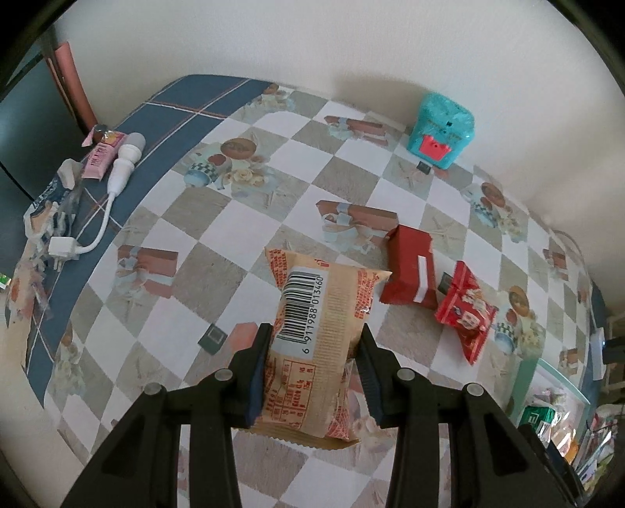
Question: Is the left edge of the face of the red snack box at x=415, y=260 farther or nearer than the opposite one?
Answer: Nearer

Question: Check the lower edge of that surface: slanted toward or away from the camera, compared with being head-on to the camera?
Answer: Toward

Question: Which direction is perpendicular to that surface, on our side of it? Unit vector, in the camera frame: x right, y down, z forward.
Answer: [0.12, -0.41, -0.91]

